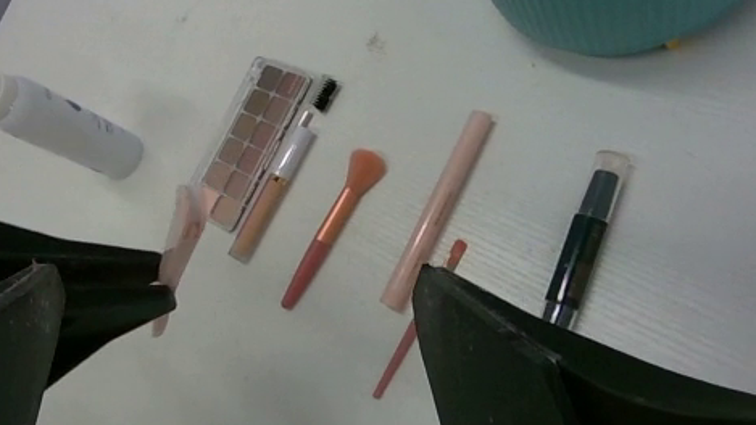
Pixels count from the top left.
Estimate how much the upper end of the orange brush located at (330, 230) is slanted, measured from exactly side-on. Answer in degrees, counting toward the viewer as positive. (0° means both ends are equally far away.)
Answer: 3
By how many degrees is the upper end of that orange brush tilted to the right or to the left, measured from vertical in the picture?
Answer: To the right by 30°.
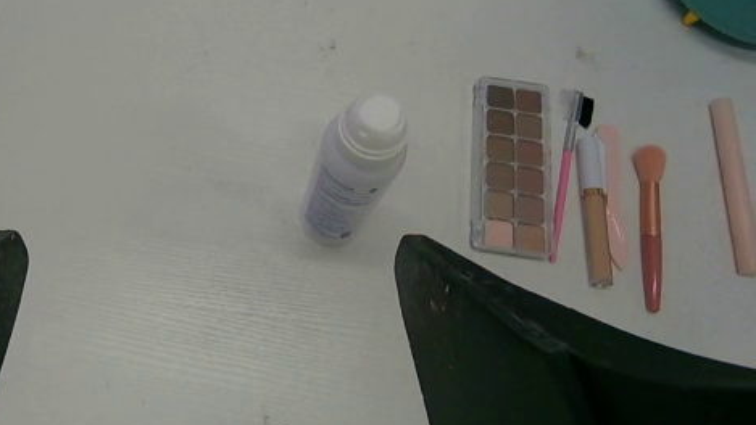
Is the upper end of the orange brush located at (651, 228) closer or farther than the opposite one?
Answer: Farther.
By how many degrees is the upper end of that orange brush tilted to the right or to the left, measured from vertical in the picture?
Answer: To the left by 2°.
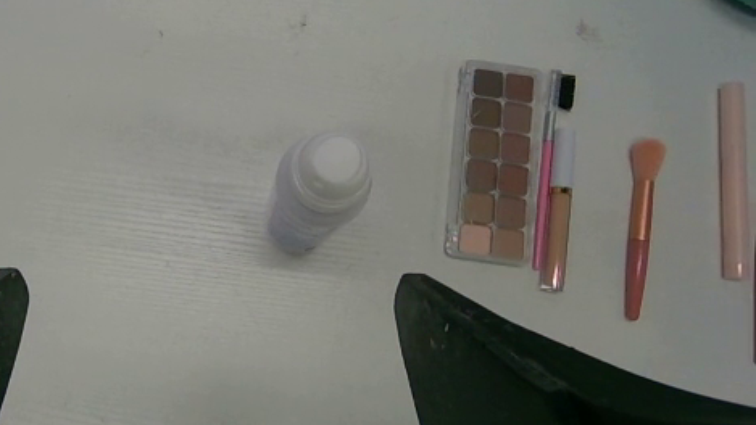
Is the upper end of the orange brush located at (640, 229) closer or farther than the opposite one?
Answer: Farther.
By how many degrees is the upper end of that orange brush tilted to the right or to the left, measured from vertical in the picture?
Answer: To the right by 6°.
